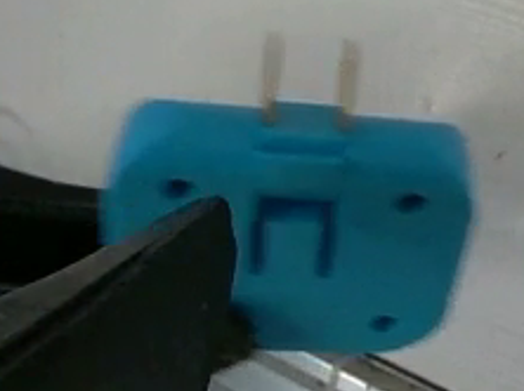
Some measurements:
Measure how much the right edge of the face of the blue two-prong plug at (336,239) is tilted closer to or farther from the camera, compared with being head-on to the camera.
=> 0°.
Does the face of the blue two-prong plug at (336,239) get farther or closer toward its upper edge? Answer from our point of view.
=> Closer.
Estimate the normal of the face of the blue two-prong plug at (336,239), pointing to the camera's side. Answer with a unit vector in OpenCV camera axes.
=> x=-0.07, y=0.65, z=-0.75
